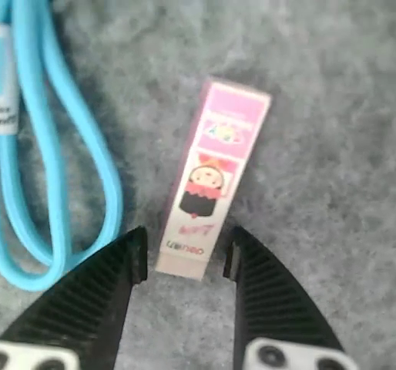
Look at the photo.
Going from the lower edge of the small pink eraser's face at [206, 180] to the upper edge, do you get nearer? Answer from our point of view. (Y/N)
Y
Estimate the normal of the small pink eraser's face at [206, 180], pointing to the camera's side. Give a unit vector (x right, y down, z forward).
[0.08, 0.40, -0.91]
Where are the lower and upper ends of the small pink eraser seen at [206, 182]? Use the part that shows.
[172, 276] and [241, 85]
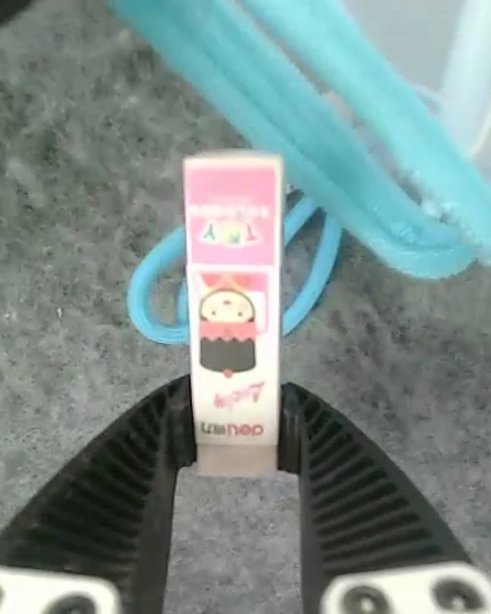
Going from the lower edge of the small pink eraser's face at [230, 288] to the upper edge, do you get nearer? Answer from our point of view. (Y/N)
Y
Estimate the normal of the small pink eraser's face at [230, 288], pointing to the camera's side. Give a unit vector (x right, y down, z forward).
[-0.10, 0.38, -0.92]
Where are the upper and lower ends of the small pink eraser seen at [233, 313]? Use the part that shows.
[228, 151] and [237, 475]
